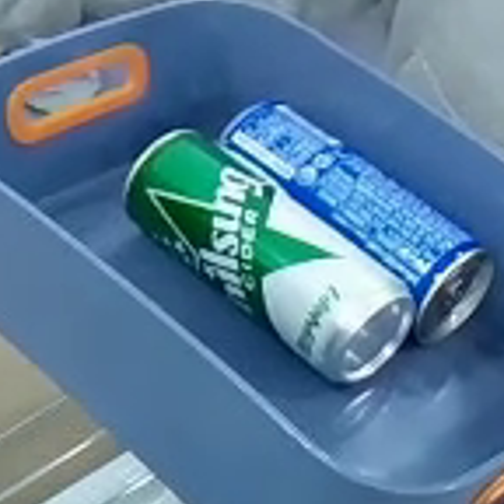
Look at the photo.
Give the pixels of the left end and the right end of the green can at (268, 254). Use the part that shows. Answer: (139, 159) and (393, 353)
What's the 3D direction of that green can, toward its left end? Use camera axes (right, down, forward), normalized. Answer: (-0.69, -0.54, 0.49)
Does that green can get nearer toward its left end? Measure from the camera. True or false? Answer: false
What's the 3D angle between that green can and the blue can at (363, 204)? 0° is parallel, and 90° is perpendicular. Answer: 1°
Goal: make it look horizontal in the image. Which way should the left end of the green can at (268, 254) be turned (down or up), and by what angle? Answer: turn it 37° down
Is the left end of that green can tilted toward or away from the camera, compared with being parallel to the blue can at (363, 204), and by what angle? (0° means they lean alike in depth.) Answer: 1° away from the camera
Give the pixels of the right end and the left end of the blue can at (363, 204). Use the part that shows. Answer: (485, 298) and (238, 115)
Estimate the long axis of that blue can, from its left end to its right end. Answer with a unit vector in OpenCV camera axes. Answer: (0.69, 0.55, -0.48)
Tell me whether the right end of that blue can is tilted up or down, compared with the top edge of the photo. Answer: down
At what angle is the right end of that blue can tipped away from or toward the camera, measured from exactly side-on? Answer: 26° toward the camera
